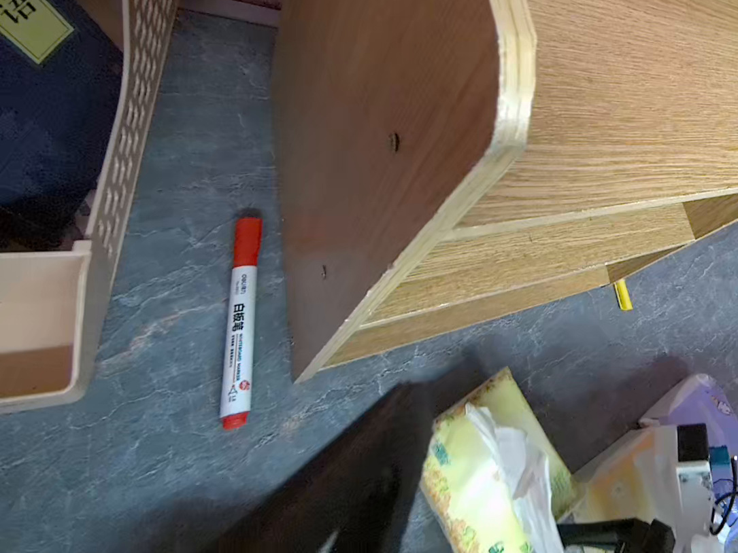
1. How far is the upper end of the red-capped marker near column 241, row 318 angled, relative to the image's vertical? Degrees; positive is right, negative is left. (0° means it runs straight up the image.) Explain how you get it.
Ends: upper column 249, row 217; lower column 232, row 429
Result: 4
